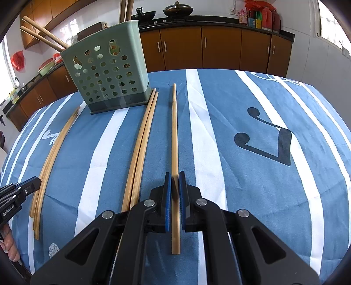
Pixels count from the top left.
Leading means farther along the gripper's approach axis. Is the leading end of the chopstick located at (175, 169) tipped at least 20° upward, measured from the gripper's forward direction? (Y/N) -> Y
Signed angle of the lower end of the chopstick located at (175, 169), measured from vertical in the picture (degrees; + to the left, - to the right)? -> -1
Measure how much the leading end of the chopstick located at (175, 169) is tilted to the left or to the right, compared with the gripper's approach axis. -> left by 1°
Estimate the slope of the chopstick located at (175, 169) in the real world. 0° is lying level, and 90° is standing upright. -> 0°
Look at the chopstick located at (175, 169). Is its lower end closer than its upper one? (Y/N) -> Y
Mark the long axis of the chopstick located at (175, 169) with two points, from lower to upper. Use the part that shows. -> (175, 254) and (174, 83)
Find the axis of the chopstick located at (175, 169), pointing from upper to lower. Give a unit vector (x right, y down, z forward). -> x=0.01, y=0.77, z=-0.64
